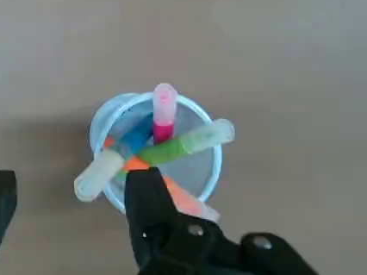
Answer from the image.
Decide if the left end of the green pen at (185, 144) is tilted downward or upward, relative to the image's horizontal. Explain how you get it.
Ends: left (138, 162); right (233, 126)
Result: Downward

